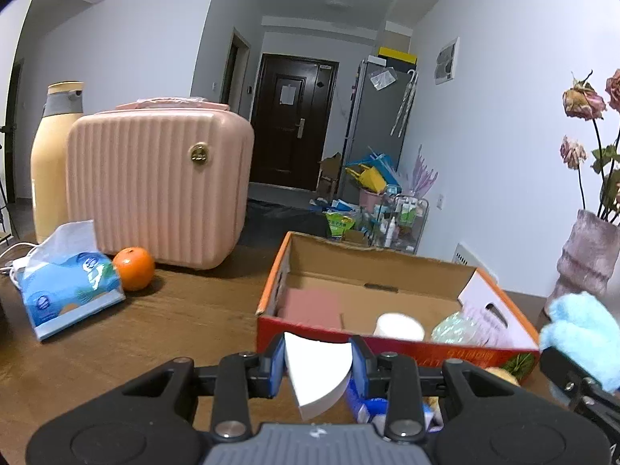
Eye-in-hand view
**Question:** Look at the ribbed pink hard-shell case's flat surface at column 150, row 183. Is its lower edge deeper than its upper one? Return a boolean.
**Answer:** True

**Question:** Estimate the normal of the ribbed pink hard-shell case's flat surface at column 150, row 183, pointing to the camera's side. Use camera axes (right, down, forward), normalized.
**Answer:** [0.01, 0.33, -0.94]

